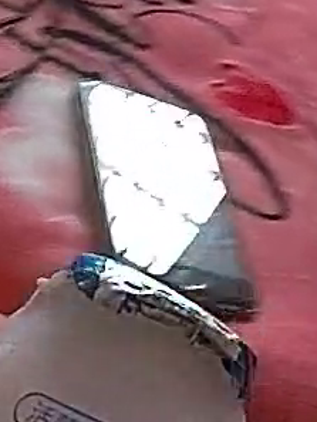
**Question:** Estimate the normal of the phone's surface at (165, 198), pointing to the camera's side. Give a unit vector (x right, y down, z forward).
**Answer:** x=0.43, y=-0.73, z=-0.53

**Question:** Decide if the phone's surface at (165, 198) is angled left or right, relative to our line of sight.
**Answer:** right

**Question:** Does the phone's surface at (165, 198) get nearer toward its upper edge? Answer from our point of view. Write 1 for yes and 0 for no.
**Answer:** 0

